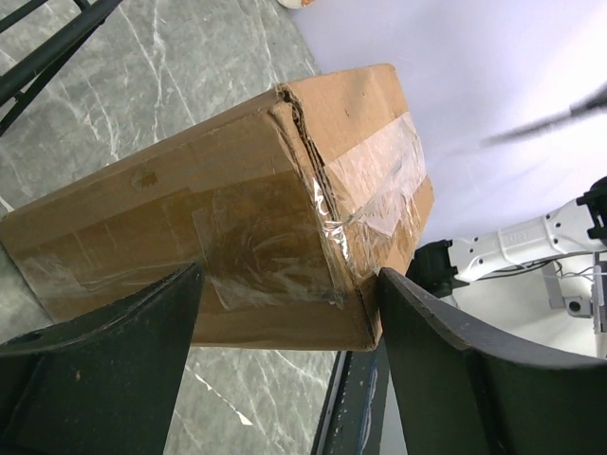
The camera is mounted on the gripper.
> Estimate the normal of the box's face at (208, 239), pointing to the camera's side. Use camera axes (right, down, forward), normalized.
x=-0.42, y=0.38, z=-0.82
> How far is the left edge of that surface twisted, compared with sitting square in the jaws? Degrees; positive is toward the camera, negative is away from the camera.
-25
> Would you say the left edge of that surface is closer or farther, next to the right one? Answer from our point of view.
Farther
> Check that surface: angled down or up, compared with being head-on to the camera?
Down
